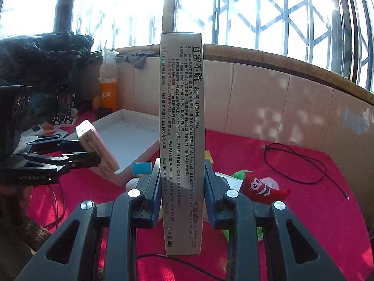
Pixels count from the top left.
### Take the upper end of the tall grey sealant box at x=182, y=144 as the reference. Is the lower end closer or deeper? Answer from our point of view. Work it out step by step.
Ends: lower x=183, y=255; upper x=181, y=31
Axis, upper to lower (right, down, forward): (0.01, 0.99, 0.12)
Result: Deeper.

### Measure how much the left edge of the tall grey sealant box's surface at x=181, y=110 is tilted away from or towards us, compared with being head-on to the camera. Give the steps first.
Normal (right, down, forward): (0.05, 0.14, -0.99)
Result: Towards by 1 degree.

